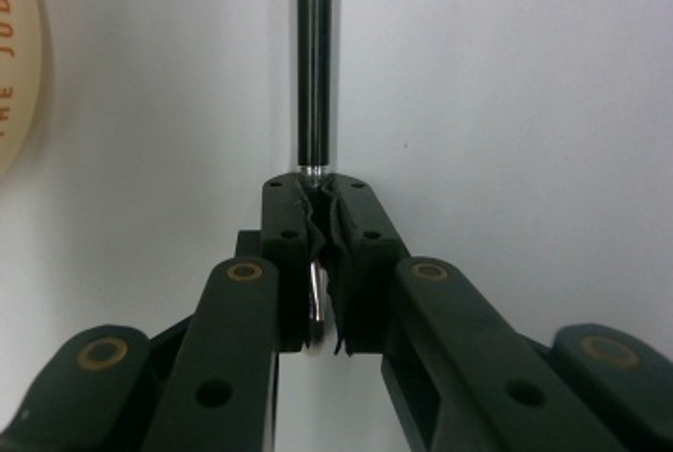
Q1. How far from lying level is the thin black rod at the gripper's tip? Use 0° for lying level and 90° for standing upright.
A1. 0°

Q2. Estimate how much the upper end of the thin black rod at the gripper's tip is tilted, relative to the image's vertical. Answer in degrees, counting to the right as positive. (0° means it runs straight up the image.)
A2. 0

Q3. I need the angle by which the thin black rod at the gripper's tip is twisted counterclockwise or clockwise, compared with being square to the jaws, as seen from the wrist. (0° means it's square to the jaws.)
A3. 1° CCW

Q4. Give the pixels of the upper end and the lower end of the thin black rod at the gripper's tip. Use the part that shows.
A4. (314, 0) and (313, 166)

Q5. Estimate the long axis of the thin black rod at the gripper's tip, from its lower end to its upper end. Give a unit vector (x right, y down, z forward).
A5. [0.03, -0.94, -0.34]

